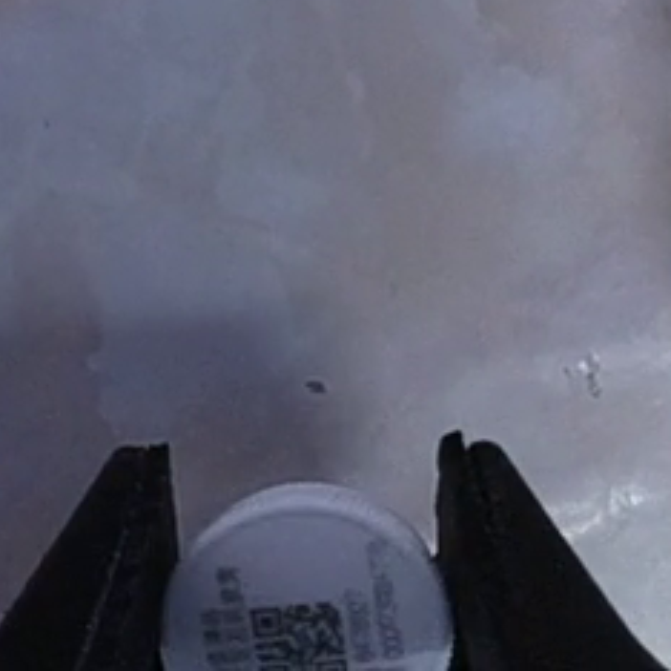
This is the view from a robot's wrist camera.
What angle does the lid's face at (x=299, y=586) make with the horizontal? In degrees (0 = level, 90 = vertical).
11°
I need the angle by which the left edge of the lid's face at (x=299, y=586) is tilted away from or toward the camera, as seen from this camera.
toward the camera by 6°
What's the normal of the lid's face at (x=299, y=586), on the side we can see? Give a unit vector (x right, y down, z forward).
(0.13, -0.23, -0.96)
